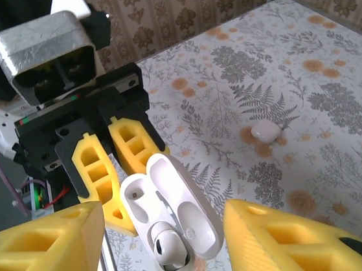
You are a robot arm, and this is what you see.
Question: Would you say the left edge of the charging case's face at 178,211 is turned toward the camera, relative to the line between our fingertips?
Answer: No.

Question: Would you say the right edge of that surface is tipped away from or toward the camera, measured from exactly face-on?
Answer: Toward the camera.

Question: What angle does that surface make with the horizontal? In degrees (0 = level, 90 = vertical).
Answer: 45 degrees.

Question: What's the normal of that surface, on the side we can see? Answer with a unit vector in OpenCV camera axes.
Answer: x=-0.63, y=0.05, z=-0.77

